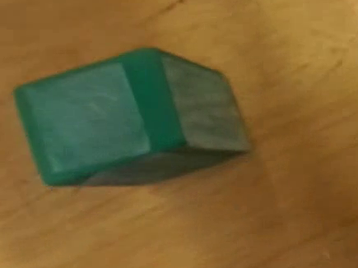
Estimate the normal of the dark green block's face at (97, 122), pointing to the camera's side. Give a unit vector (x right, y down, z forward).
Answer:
(-0.45, -0.07, -0.89)
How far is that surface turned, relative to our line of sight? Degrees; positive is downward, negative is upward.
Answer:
-5
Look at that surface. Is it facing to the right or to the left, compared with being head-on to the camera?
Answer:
Left
